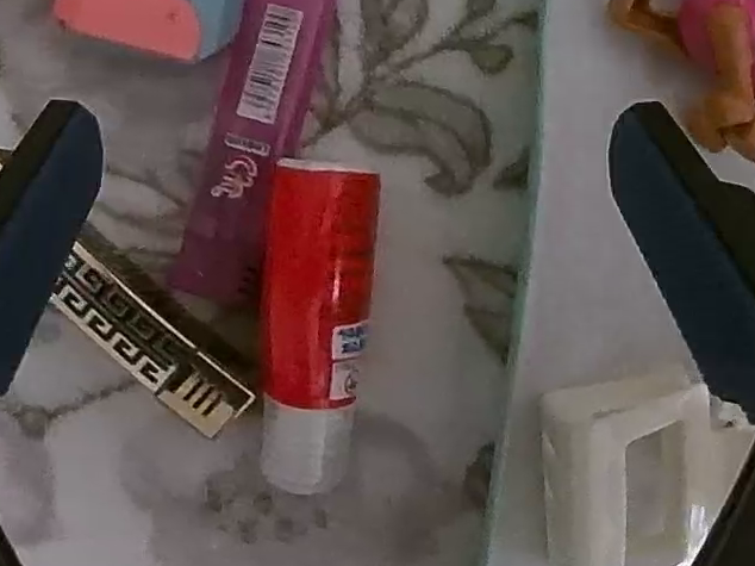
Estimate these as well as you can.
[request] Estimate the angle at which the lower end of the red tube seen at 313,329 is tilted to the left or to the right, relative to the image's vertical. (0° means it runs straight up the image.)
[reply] 5 deg left
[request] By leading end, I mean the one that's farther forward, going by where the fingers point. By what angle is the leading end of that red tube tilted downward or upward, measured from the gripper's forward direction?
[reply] 59 deg up
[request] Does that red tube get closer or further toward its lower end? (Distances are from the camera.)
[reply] Further
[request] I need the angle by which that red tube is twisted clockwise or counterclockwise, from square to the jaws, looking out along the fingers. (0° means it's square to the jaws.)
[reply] 5 deg CW
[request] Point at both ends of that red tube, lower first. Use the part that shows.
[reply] 300,494 and 326,162
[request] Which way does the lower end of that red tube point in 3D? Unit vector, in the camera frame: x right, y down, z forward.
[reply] x=-0.08, y=0.97, z=0.22
